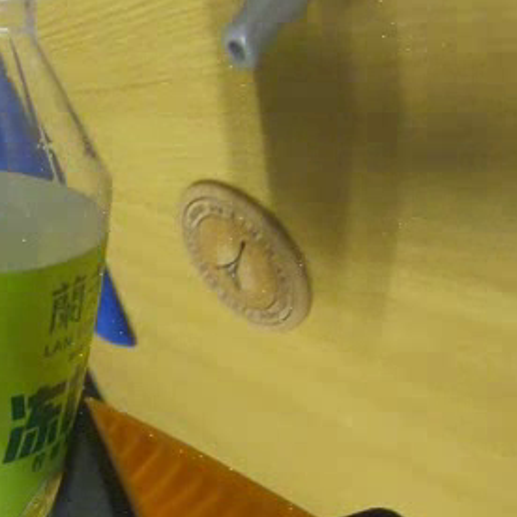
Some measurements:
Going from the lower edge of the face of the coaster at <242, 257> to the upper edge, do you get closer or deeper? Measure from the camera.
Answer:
closer
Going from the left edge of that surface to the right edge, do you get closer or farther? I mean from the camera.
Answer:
closer
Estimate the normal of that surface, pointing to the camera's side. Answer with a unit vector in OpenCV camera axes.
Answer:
[-0.65, 0.56, -0.51]
